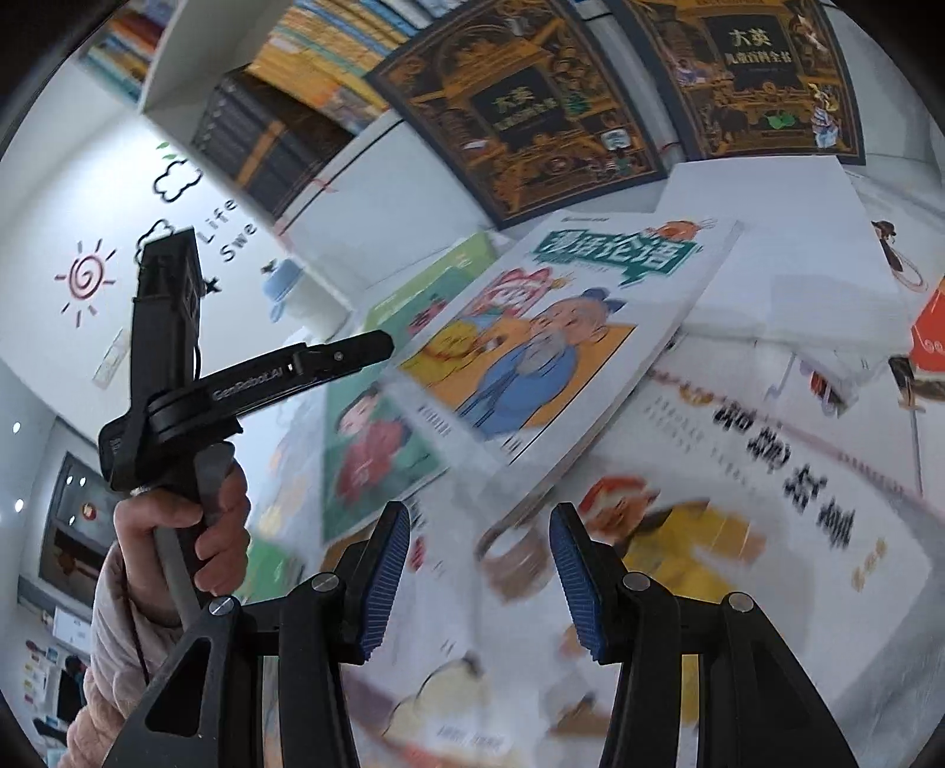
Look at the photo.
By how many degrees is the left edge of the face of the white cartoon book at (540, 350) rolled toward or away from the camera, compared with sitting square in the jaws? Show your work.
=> Normal (right, down, forward): [-0.53, -0.61, -0.59]
Line between the fingertips: [1.00, 0.00, -0.01]
Result: 32° away from the camera.
